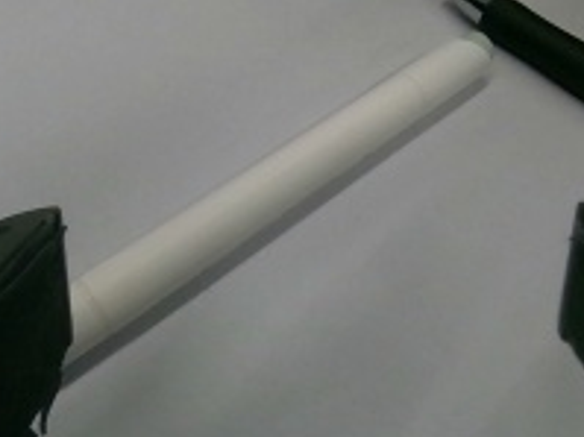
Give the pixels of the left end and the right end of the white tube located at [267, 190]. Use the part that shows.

[52, 334] and [487, 42]

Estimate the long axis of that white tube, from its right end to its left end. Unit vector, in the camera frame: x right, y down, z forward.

x=-0.74, y=0.53, z=-0.41

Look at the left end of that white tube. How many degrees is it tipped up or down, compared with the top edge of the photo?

Down by 34°

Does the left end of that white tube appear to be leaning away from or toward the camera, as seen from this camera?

Toward the camera

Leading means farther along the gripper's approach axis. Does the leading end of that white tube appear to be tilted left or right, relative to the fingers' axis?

Right

